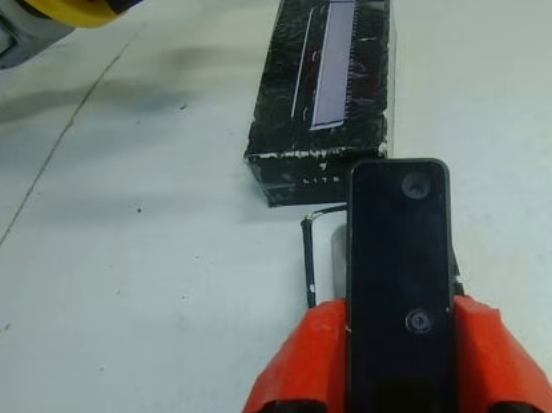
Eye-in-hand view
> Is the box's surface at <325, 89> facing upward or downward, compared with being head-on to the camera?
up
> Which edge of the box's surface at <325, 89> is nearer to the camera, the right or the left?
the right edge
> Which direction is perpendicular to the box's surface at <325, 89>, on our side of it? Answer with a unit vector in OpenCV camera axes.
(-0.31, -0.64, -0.70)
